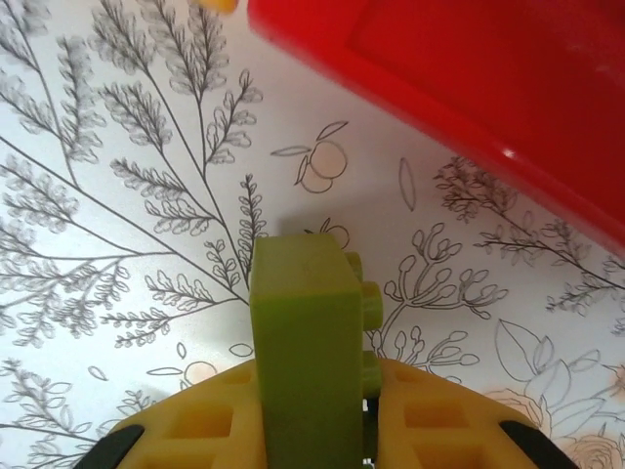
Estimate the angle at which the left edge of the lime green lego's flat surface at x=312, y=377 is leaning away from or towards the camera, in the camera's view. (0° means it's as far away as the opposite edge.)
towards the camera by 6 degrees
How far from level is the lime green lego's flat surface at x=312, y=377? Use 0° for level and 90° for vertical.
1 degree
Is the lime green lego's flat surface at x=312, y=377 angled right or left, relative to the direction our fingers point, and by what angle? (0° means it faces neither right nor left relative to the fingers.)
right by 5 degrees
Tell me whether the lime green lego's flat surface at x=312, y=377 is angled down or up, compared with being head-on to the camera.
down
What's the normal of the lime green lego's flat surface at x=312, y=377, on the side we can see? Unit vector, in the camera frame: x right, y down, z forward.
[0.08, 0.29, -0.95]
